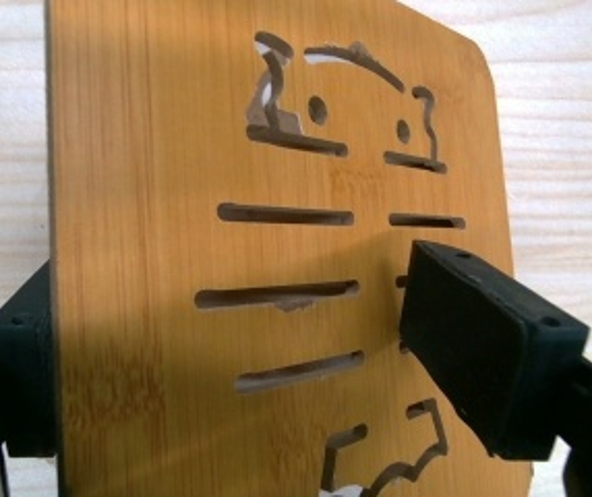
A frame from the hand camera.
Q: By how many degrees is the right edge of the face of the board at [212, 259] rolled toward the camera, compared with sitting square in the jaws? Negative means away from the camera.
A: -30
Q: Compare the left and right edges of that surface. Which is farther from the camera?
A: Right.
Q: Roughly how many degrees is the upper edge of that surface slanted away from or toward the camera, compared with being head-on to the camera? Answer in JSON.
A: {"direction": "away", "degrees": 4}
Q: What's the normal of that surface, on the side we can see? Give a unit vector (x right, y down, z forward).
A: (0.64, -0.08, -0.76)
